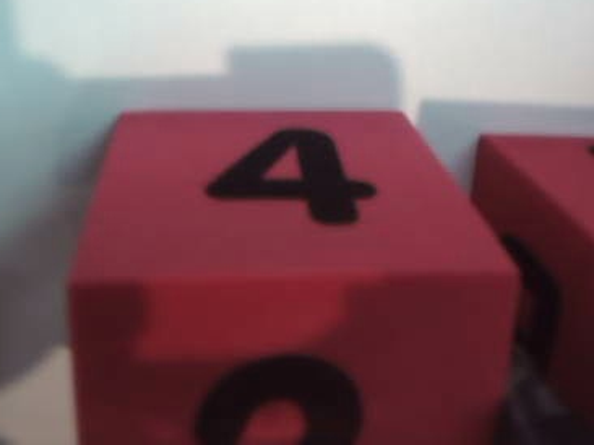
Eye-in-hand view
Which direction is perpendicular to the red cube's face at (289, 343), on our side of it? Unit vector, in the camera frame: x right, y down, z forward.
(0.13, 0.46, -0.88)
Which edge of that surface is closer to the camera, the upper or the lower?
Upper.
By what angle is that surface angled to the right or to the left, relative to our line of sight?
9 deg right.
